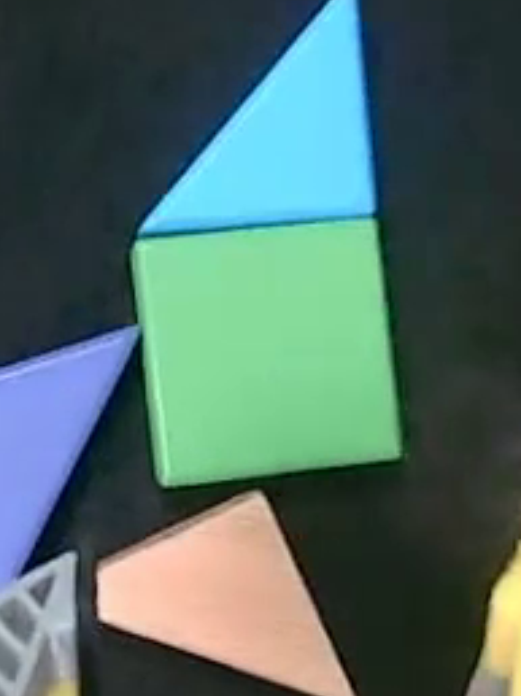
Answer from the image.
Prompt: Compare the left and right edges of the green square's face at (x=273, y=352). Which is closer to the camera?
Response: the left edge

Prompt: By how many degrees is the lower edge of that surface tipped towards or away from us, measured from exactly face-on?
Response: towards us by 2°

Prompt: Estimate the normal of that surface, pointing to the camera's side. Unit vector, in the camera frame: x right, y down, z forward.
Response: [0.17, -0.03, -0.98]

